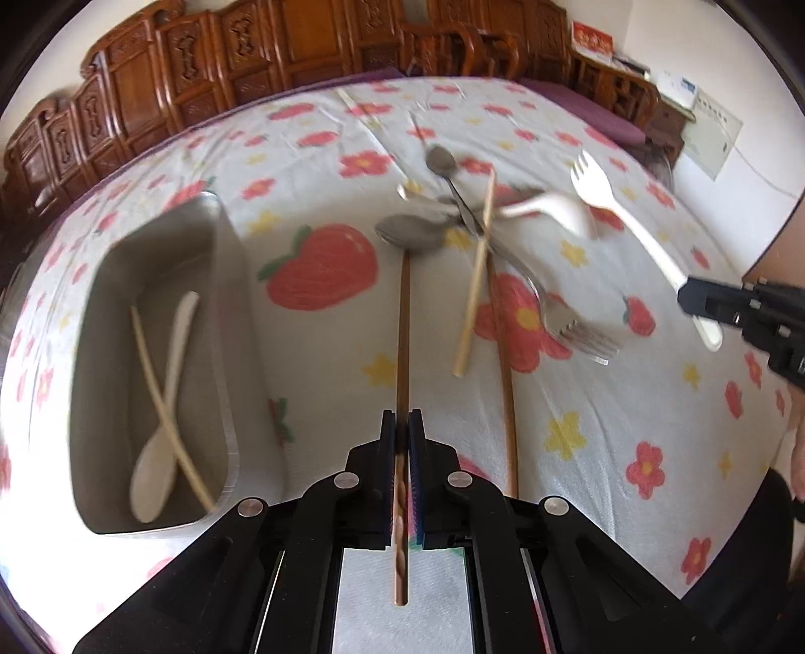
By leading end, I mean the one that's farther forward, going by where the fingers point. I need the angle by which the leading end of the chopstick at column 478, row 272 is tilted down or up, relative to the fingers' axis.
48 degrees up.
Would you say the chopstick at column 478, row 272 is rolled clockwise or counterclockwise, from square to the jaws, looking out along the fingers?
Clockwise.
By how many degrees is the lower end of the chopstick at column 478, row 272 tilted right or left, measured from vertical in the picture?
10 degrees left.
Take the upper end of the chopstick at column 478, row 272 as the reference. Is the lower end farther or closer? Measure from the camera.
Closer.
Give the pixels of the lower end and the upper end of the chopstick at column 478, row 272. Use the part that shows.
column 457, row 377 and column 493, row 168
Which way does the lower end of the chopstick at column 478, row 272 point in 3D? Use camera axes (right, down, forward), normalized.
[-0.27, 0.83, -0.48]
